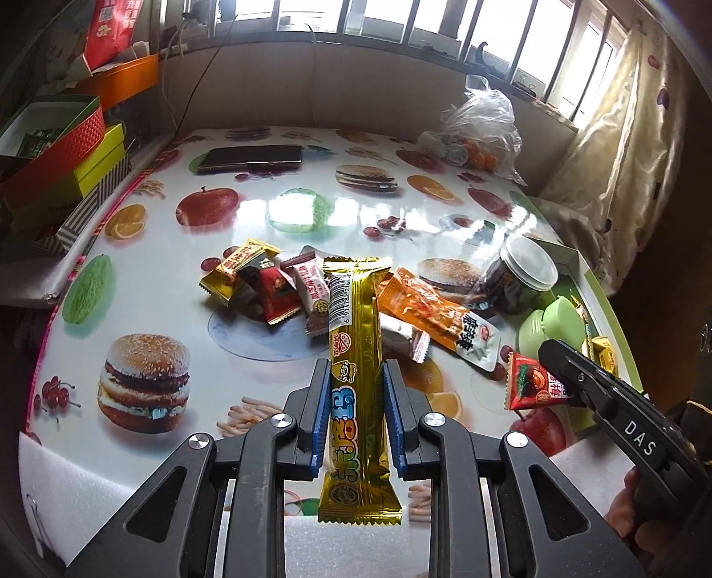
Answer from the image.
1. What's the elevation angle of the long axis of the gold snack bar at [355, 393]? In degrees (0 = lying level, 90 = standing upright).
12°
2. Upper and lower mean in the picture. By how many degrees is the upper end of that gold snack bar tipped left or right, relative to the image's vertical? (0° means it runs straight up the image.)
1° left
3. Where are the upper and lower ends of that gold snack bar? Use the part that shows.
[352, 257] and [358, 526]
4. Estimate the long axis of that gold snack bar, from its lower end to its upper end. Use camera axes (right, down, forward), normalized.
x=-0.02, y=-0.90, z=0.43
